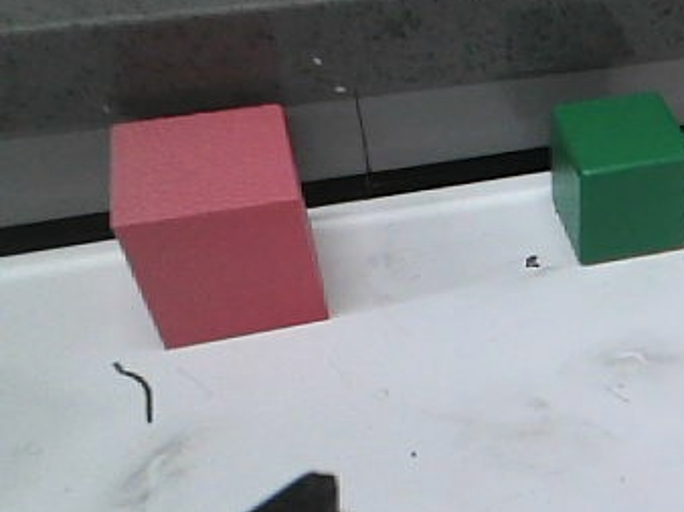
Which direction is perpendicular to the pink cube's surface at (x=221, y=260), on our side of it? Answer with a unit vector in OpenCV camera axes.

(0.11, 0.65, -0.75)

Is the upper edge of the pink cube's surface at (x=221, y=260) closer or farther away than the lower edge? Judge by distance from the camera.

Closer

